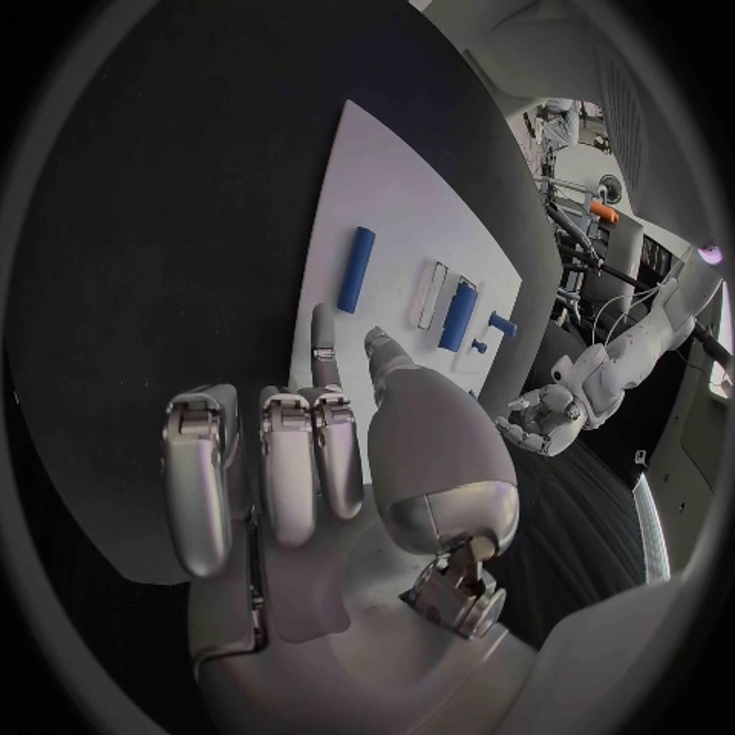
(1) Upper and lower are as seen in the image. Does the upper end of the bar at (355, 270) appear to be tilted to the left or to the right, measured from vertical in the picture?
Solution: Right
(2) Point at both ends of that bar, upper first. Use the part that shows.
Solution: (367, 228) and (345, 311)
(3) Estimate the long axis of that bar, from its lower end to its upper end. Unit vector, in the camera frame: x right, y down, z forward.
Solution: (0.32, -0.88, -0.35)
